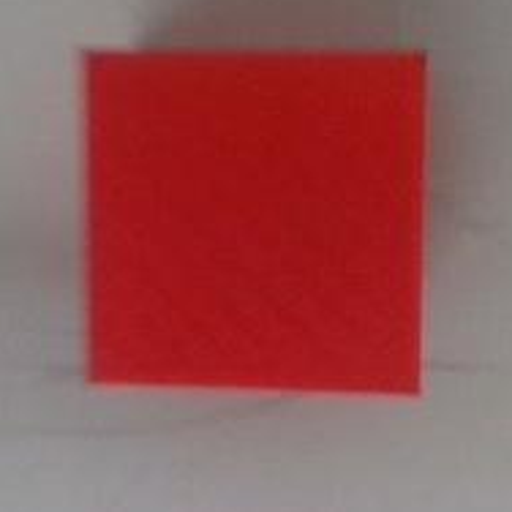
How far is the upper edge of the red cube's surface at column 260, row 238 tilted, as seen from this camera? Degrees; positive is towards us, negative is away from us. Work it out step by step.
Normal (right, down, forward): (-0.02, 0.25, -0.97)
Result: 14
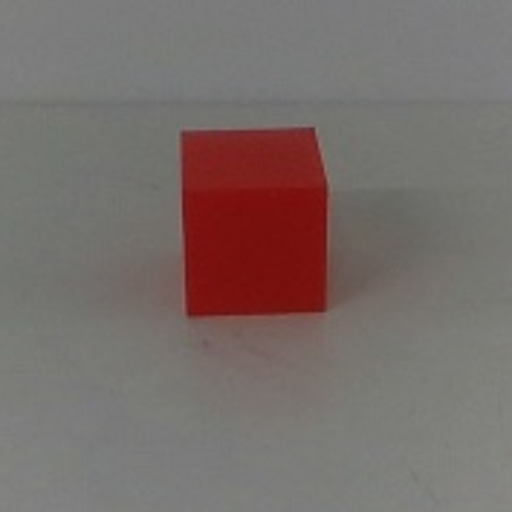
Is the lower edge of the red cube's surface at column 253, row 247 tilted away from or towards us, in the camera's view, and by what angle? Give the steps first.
Normal (right, down, forward): (0.08, 0.56, -0.83)
Result: 33 degrees away
